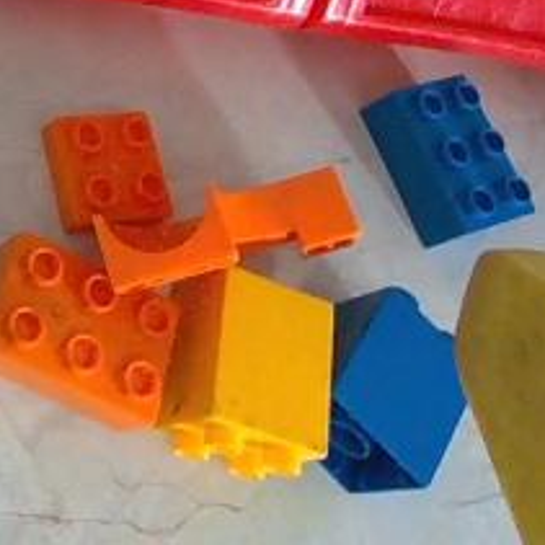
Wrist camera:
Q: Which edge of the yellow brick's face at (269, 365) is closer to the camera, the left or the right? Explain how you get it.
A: Normal (right, down, forward): x=0.53, y=-0.23, z=-0.81
Result: Left.
